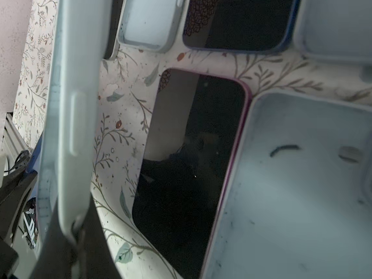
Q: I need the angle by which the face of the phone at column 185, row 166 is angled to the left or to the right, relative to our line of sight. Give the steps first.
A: Normal (right, down, forward): x=-0.52, y=0.07, z=-0.85
Result: 33° left
